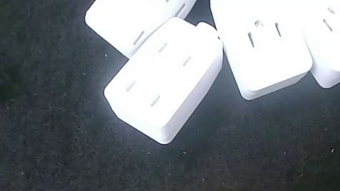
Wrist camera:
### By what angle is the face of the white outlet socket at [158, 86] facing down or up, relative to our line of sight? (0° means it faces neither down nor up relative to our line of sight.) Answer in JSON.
{"direction": "up", "degrees": 28}

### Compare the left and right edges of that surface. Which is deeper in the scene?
the left edge

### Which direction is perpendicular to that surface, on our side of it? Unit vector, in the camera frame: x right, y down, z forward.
(-0.16, -0.44, -0.88)

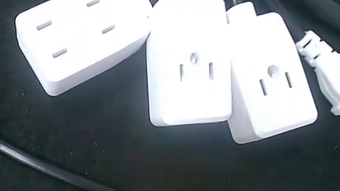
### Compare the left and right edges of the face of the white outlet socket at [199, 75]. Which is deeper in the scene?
the right edge

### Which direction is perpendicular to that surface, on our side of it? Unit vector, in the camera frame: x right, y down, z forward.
(0.30, -0.19, -0.94)

